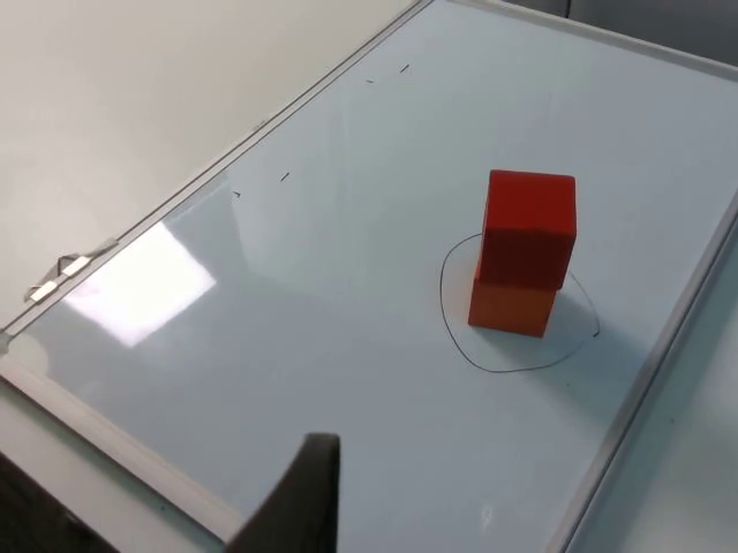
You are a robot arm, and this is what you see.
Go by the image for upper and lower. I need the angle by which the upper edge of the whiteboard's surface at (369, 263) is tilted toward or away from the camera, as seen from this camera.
43 degrees away
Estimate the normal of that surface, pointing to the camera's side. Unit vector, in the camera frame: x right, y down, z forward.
[-0.05, -0.67, -0.74]
